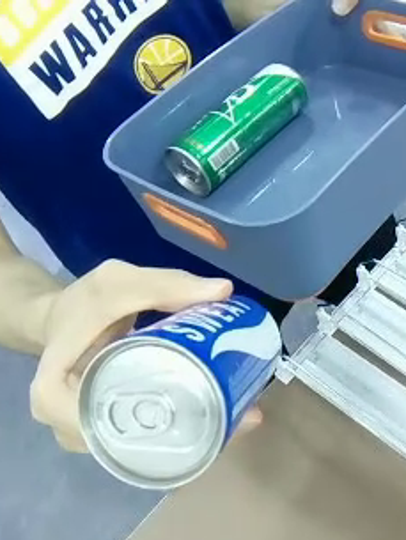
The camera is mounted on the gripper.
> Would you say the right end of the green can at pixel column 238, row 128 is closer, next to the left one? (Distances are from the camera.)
No
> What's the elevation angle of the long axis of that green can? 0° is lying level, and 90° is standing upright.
3°
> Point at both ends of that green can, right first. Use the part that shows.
column 302, row 77 and column 177, row 182
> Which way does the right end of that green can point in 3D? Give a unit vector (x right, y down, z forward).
[0.68, -0.69, 0.26]
